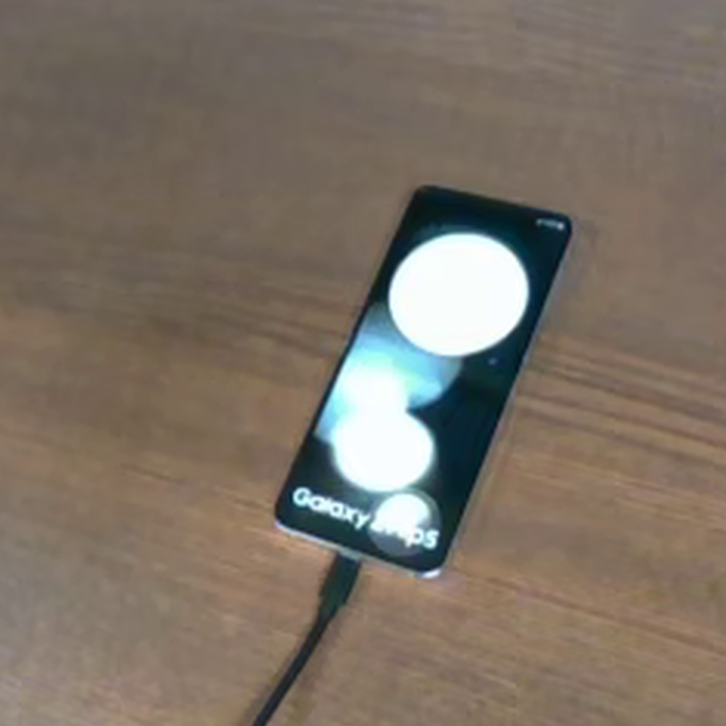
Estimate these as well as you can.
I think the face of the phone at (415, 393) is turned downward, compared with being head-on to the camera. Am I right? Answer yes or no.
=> no
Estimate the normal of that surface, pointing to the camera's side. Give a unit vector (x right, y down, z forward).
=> (-0.14, -0.49, -0.86)
